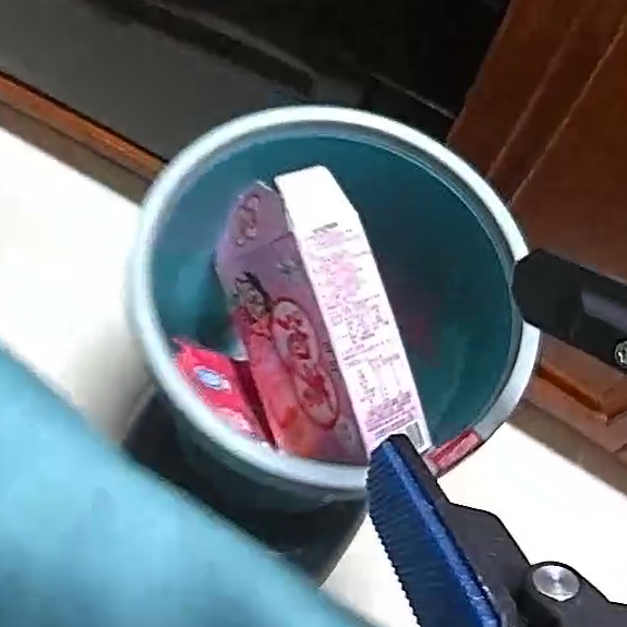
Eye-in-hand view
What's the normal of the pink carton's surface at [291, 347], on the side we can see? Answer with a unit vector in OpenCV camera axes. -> [-0.80, 0.30, -0.53]
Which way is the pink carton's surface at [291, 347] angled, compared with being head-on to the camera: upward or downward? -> downward
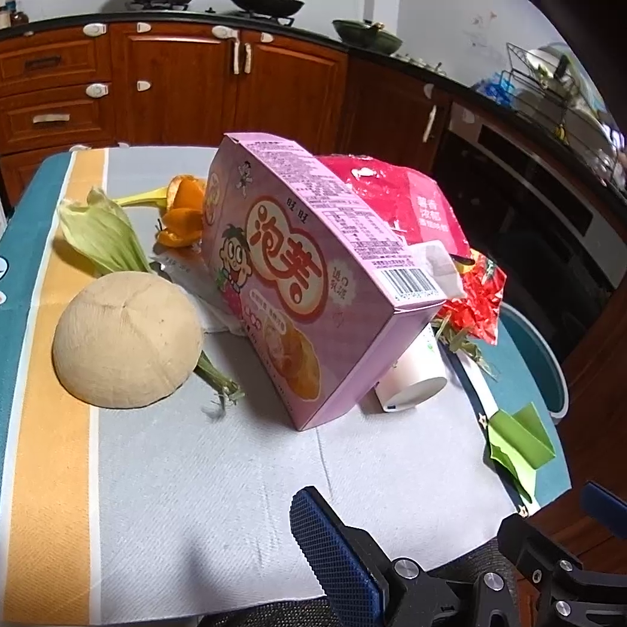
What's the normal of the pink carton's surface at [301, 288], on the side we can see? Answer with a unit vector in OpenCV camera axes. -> [-0.78, 0.12, -0.62]
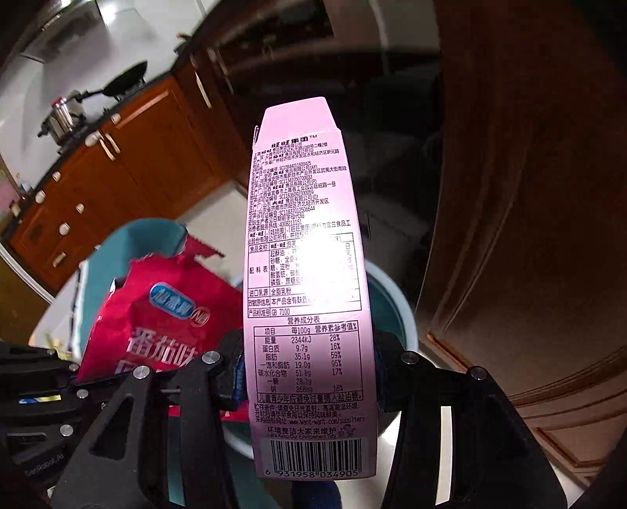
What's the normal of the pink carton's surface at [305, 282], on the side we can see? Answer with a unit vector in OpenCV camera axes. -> [-0.17, -0.31, -0.93]
